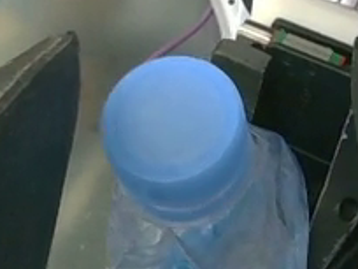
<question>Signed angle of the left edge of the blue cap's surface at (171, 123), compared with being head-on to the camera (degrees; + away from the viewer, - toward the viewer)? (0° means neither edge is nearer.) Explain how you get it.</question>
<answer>Normal (right, down, forward): [-0.06, -0.41, -0.91]
Result: 5</answer>
